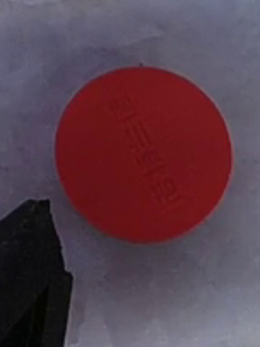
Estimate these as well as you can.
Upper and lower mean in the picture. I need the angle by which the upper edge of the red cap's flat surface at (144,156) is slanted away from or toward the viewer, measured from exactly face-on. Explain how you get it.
Normal (right, down, forward): (0.03, -0.10, -0.99)
Result: away from the viewer by 7 degrees
